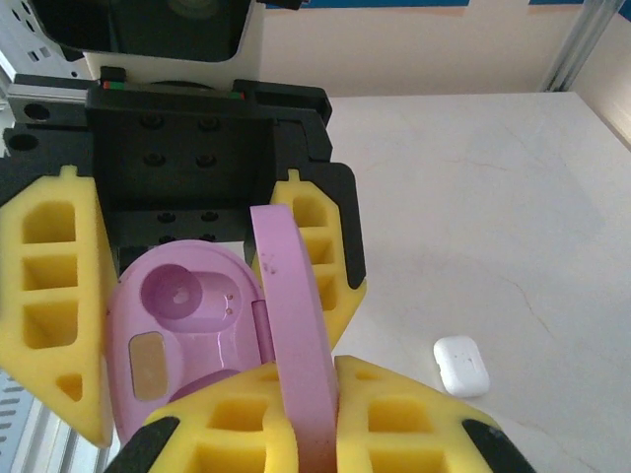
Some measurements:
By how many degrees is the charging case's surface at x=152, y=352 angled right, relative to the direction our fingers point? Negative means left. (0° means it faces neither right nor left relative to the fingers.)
10
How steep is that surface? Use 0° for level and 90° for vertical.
26 deg.
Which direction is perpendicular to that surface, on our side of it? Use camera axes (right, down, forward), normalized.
x=0.13, y=-0.21, z=-0.97
